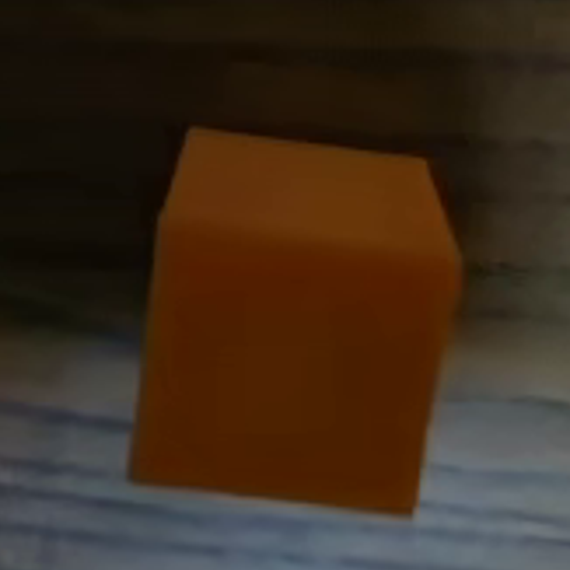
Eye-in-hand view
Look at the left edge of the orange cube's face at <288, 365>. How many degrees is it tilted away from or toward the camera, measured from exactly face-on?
Toward by 1 degree

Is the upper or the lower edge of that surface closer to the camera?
Upper

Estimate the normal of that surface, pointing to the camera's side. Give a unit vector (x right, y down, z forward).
[0.01, 0.35, -0.94]

